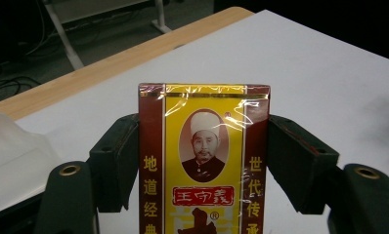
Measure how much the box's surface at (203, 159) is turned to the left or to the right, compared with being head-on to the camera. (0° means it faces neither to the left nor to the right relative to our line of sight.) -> Right by 7 deg.
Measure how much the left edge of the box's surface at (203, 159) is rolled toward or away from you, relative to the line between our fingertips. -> Toward by 1 deg.
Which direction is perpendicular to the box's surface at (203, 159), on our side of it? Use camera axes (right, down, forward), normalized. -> (0.07, 0.05, -1.00)
